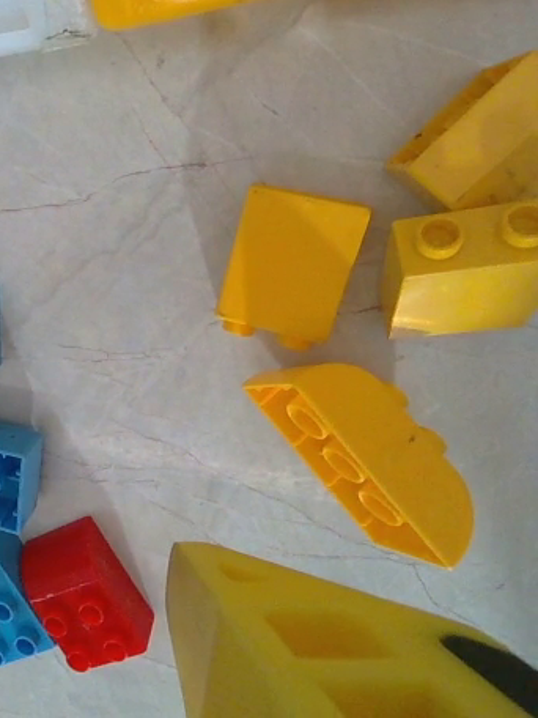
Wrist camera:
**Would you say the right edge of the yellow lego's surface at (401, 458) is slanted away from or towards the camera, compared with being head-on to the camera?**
Away from the camera

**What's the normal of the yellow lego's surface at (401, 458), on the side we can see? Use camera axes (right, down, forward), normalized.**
[0.46, -0.08, -0.88]

